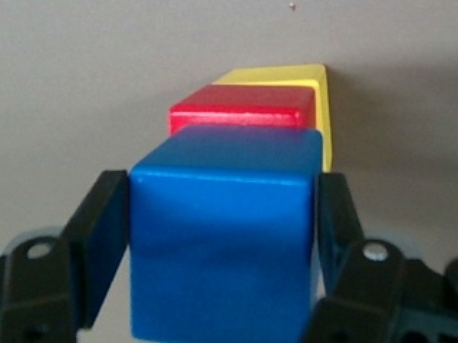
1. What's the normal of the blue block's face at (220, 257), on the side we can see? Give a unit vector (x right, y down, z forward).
[-0.20, 0.27, -0.94]
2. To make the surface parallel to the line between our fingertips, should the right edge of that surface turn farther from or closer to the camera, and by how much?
Turn it 8° farther from the camera.
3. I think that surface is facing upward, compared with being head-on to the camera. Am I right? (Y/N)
N
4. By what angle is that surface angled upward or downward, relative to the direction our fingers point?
8° upward.
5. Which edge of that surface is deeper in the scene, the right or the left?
The left edge.
